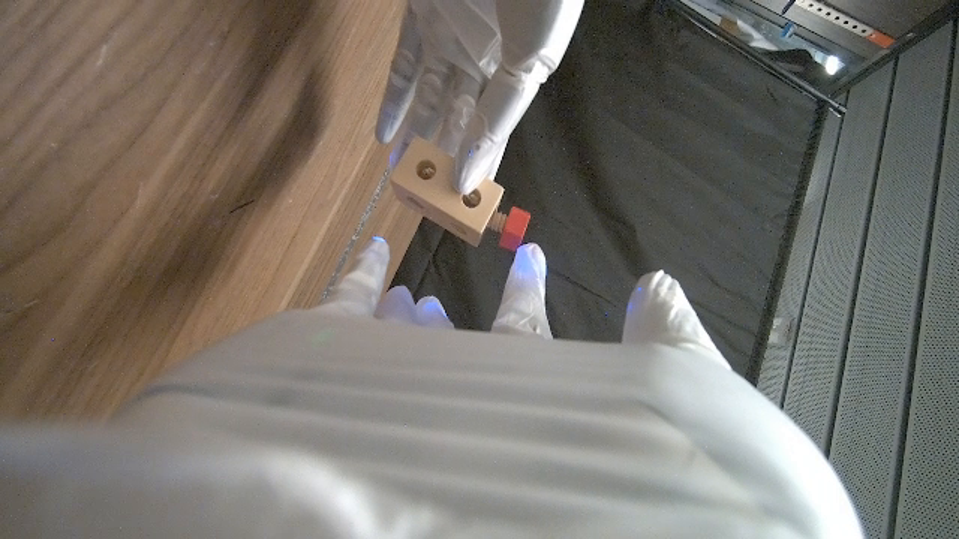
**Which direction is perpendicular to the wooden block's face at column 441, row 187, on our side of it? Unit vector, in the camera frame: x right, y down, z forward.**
x=0.10, y=-0.26, z=-0.96

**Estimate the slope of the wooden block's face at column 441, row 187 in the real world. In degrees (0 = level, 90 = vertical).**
88 degrees

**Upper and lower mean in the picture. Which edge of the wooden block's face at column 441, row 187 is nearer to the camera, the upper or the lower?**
lower

